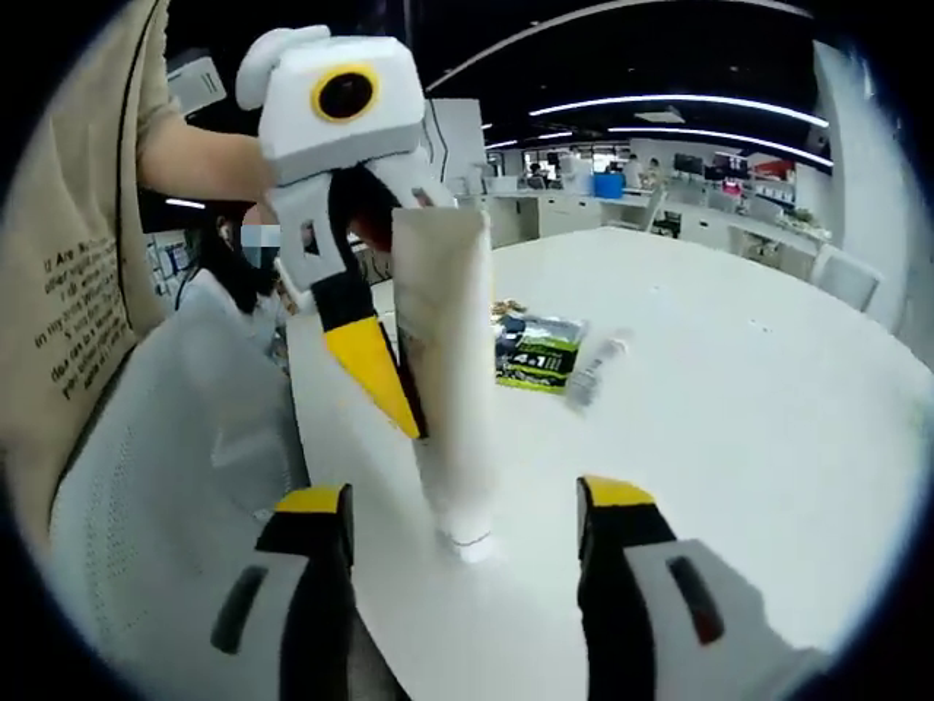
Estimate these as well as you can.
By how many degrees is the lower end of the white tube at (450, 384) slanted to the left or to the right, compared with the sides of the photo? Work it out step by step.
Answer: Ends: lower (469, 560); upper (434, 206)
Result: 6° to the right
